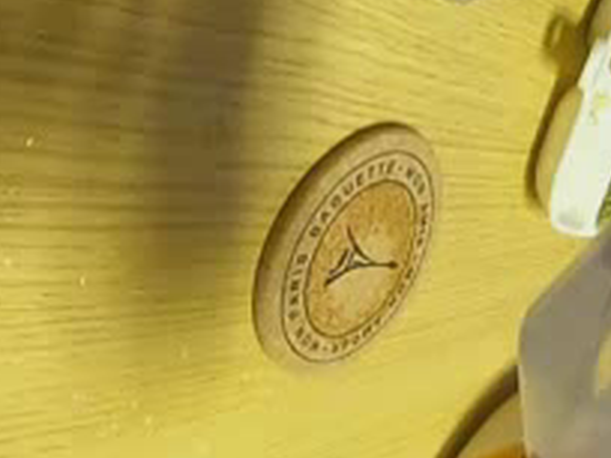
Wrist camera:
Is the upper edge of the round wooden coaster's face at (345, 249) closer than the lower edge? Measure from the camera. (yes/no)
Yes.

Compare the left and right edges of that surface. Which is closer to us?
Left.

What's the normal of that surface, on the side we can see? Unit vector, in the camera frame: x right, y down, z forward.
(0.73, 0.29, -0.62)

